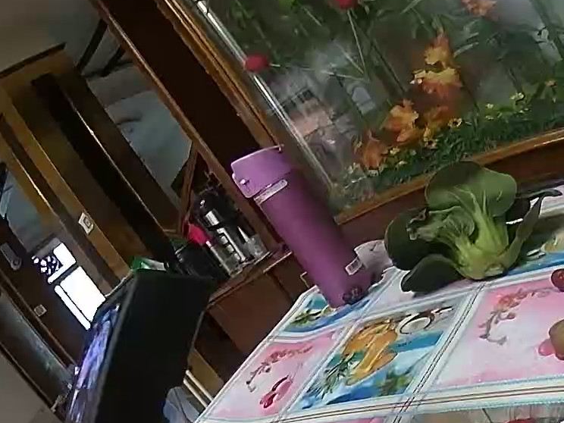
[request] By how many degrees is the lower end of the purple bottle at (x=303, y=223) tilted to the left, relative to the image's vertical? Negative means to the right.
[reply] -37
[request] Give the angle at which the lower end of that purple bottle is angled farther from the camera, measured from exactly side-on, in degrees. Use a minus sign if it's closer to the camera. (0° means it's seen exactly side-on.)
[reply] 5
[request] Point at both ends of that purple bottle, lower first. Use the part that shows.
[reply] (x=359, y=299) and (x=247, y=150)
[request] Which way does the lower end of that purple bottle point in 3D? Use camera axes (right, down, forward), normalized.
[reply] [0.59, 0.80, 0.03]
